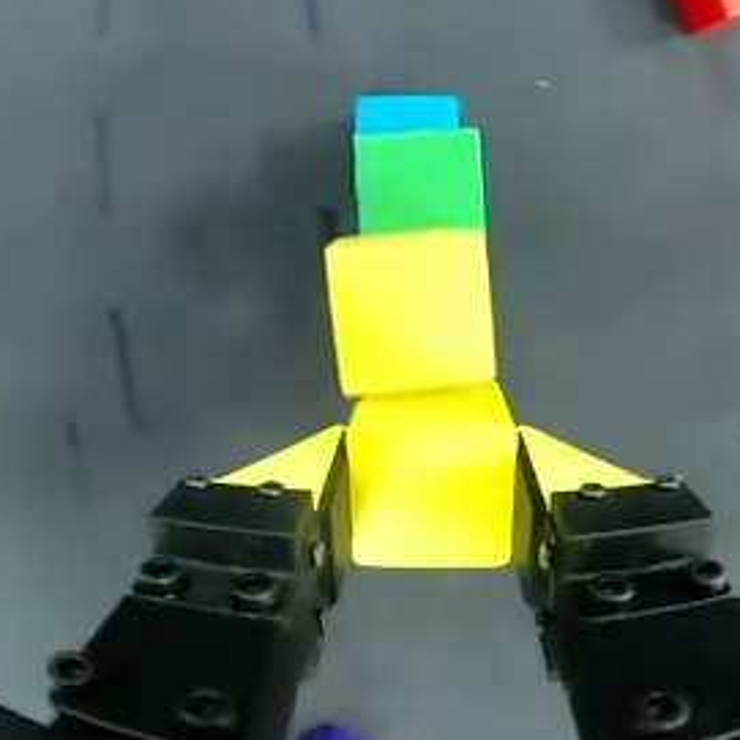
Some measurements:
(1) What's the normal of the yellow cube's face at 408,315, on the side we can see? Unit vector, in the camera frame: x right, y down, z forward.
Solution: x=-0.04, y=0.30, z=-0.95
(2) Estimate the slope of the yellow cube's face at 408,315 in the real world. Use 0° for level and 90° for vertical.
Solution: 2°.
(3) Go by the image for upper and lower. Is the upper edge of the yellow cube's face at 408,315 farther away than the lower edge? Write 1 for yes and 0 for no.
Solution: 0
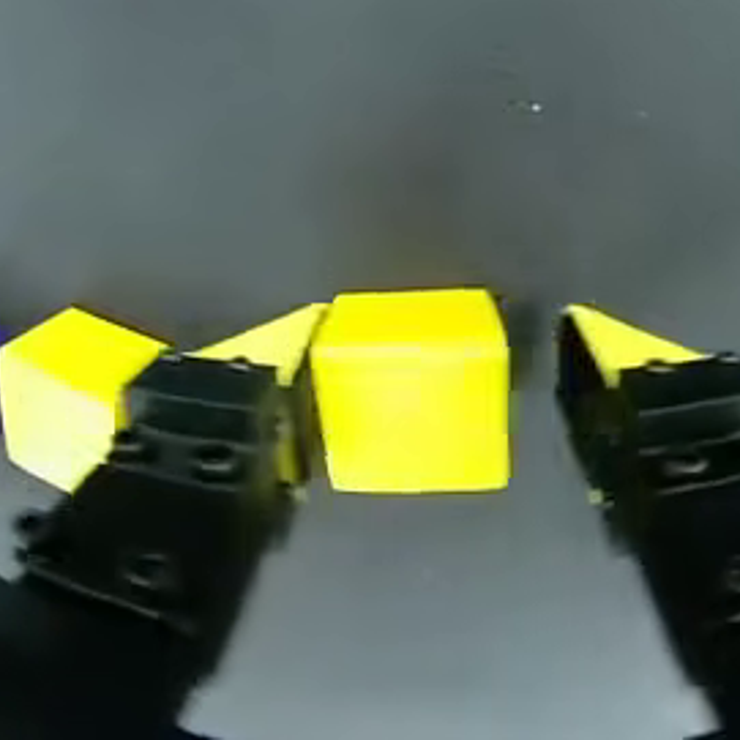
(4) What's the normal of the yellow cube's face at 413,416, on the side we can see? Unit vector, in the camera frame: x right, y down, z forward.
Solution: x=-0.09, y=0.39, z=-0.92
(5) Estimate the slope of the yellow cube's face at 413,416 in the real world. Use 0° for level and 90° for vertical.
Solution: 3°.
